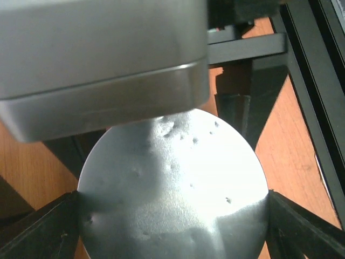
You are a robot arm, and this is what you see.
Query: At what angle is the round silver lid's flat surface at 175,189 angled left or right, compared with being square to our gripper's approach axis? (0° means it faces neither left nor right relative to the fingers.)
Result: 4° left
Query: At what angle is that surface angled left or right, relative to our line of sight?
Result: 2° left
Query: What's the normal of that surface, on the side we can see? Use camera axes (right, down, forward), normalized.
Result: (-0.05, -0.18, -0.98)
